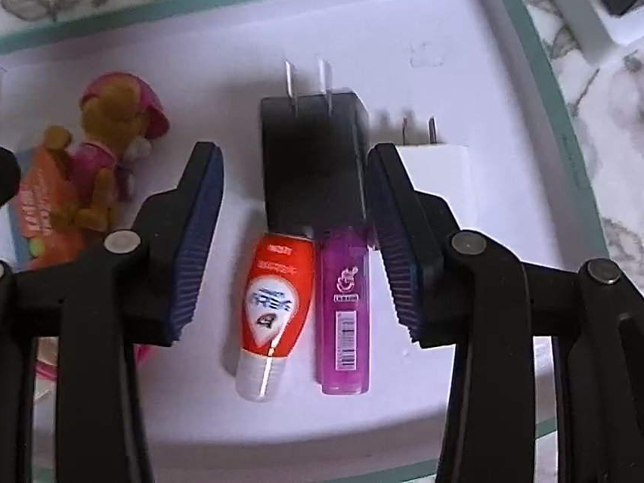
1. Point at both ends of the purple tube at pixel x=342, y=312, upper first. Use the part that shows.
x=339, y=228 and x=344, y=395
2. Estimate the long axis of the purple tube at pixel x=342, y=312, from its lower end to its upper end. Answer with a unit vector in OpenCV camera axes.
(-0.04, -1.00, 0.02)
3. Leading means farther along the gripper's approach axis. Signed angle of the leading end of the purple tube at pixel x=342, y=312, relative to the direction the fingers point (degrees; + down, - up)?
-48
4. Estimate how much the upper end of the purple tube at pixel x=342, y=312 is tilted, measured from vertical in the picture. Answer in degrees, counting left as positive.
2
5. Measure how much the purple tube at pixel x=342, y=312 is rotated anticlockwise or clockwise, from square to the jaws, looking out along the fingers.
2 deg anticlockwise.
